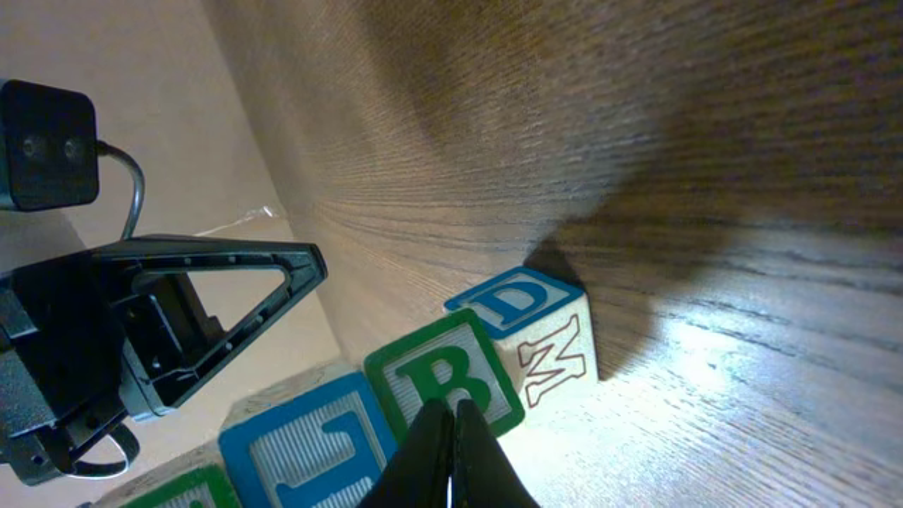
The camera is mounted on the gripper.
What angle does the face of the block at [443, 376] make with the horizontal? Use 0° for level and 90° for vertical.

89 degrees

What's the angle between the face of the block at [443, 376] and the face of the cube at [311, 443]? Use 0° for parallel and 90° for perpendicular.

4 degrees

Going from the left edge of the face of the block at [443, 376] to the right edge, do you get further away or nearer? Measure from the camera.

Further away

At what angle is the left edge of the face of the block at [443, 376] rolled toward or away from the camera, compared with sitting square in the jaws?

17 degrees toward the camera

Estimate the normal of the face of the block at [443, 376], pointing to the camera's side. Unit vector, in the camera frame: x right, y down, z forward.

(0.29, -0.30, -0.91)

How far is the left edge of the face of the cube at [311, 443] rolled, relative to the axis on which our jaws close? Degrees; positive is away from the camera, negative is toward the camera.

-12

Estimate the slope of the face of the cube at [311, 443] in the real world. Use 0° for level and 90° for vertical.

87 degrees

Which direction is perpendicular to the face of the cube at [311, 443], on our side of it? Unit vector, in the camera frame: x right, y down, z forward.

(0.22, -0.29, -0.93)

